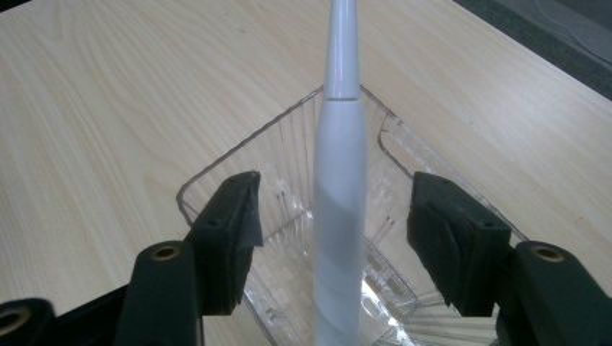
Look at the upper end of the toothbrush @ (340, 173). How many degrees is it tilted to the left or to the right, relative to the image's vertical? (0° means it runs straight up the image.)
1° right.
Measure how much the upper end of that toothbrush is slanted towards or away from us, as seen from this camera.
14° towards.
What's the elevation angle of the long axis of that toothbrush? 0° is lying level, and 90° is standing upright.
37°.
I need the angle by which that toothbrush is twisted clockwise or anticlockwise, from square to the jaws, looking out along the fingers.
0°.
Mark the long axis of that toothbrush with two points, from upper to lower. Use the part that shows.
(343, 0) and (336, 345)
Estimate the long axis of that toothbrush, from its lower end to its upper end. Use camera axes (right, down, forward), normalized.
x=0.00, y=-0.98, z=-0.19
